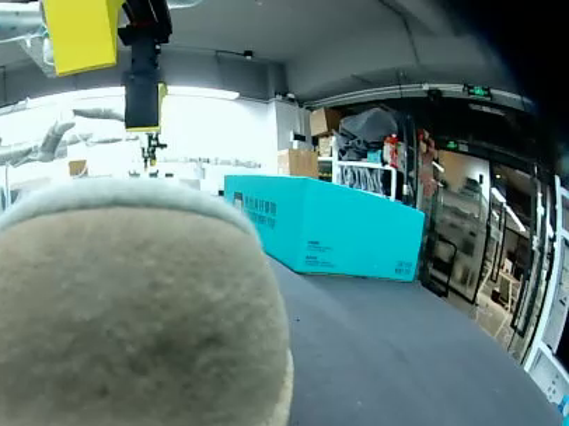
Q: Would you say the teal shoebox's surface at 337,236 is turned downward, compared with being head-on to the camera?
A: Yes.
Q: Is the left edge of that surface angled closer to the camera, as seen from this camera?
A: Yes.
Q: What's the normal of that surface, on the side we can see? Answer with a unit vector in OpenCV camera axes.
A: [0.47, 0.14, -0.87]
